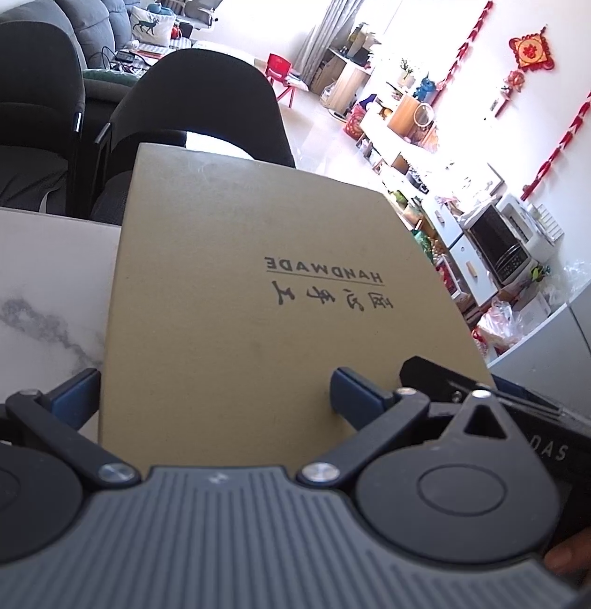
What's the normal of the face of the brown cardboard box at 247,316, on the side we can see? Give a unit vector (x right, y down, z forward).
x=0.39, y=-0.60, z=-0.70
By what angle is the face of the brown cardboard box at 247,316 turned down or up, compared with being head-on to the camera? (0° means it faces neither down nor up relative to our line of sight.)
37° up
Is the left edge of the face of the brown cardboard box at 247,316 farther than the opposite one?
No
